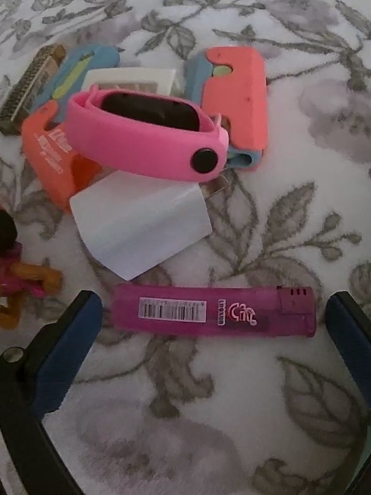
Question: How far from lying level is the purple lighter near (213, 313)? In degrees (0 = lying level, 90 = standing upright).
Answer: 3°

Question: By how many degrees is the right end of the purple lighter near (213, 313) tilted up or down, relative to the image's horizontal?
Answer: 1° down

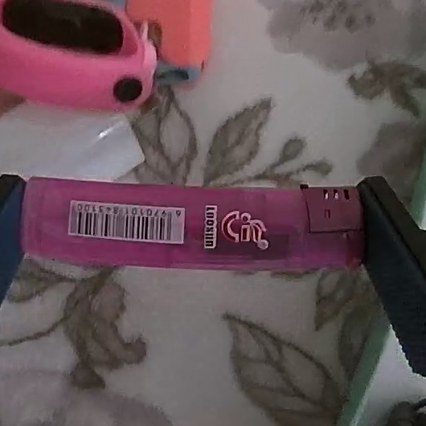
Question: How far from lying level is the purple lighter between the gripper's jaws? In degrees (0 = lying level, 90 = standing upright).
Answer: 8°

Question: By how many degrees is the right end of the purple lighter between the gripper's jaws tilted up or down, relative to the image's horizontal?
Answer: 1° down

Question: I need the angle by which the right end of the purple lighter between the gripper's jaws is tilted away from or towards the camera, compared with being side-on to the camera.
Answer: 5° away

